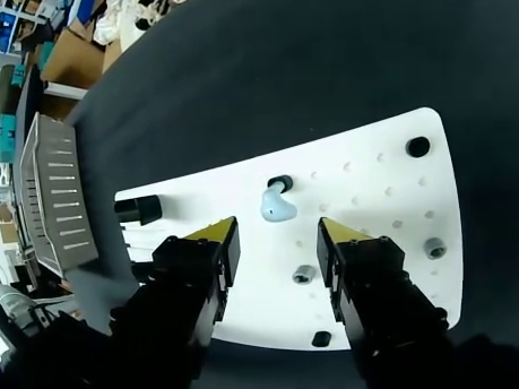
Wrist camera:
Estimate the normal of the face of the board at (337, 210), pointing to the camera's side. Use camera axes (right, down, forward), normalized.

x=-0.44, y=0.17, z=-0.88

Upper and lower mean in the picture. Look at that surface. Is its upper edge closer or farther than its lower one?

closer

